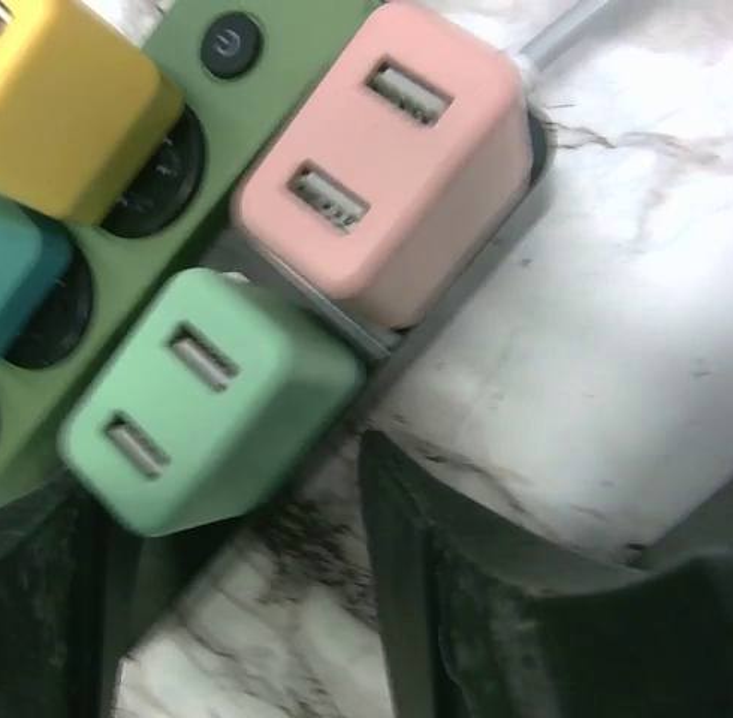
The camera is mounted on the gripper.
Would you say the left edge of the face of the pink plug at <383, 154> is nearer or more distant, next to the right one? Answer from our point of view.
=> more distant
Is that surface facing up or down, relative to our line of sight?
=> up
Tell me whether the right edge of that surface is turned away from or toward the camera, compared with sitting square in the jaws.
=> toward the camera
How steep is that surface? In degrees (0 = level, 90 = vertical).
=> 5 deg
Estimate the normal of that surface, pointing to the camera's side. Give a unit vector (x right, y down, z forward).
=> x=-0.15, y=-0.10, z=-0.98
